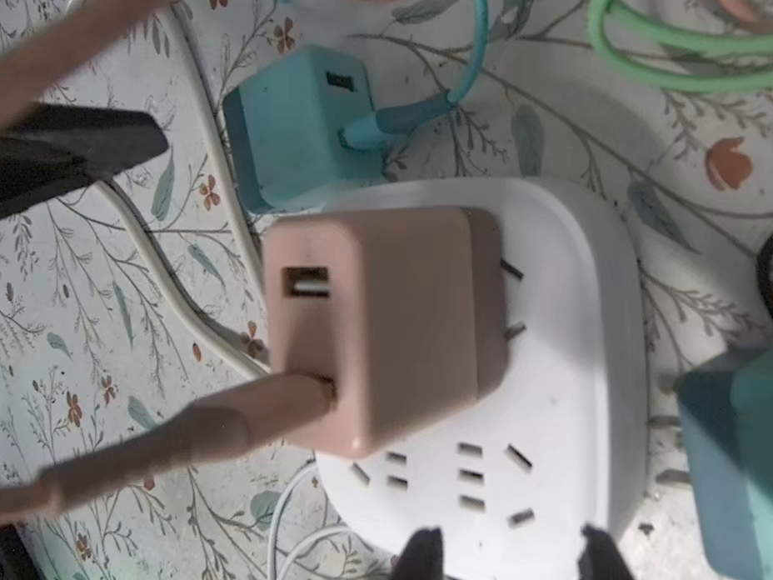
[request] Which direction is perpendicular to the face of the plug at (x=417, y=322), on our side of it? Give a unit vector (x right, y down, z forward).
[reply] [0.73, 0.02, -0.69]
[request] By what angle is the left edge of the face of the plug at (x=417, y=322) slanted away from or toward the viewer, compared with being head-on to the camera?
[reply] Toward the viewer by 50°
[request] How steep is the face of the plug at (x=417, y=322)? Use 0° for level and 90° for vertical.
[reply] 90°
